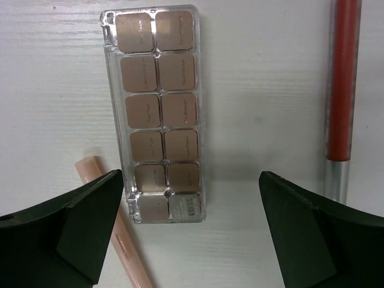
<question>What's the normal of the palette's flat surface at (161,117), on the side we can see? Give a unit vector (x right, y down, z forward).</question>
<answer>[-0.06, 0.31, -0.95]</answer>
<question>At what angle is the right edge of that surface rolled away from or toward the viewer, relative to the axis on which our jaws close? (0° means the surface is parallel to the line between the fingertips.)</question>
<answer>toward the viewer by 3 degrees</answer>
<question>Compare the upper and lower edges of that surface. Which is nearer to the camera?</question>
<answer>the upper edge</answer>
